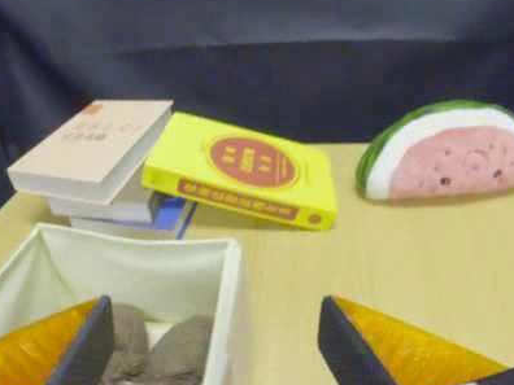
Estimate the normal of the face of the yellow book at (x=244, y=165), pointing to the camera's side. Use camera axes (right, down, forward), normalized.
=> x=0.27, y=-0.74, z=-0.62
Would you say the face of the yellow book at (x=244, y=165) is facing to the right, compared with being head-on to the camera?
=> Yes
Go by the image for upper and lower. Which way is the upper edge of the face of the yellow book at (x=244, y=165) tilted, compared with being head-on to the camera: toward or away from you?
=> Away
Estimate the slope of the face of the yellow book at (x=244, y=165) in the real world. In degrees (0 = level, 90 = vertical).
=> 19 degrees
